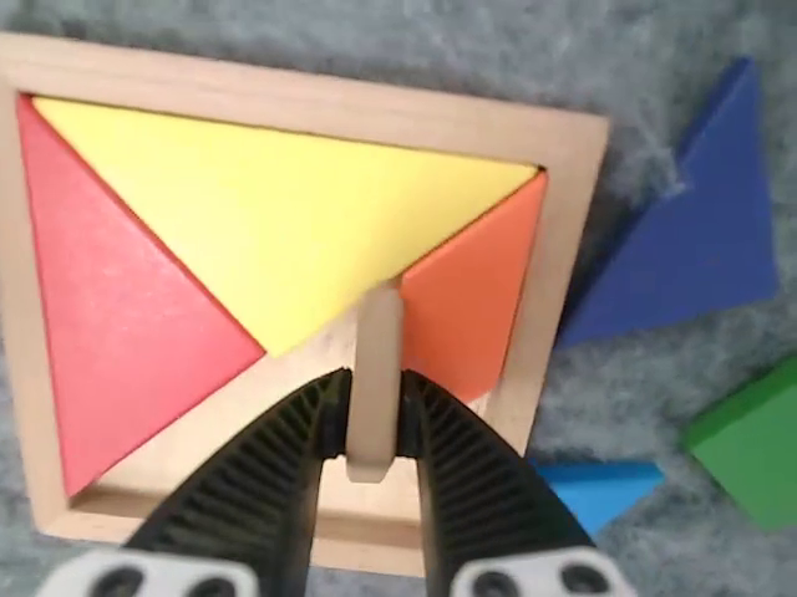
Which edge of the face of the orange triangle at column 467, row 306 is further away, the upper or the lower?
the lower edge

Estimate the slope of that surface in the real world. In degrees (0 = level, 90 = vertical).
0 deg

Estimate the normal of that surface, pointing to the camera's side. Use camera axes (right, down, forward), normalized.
[-0.03, 0.40, -0.92]

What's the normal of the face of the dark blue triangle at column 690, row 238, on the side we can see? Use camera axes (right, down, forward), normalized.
[-0.05, 0.38, -0.92]

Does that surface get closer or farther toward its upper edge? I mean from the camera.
closer

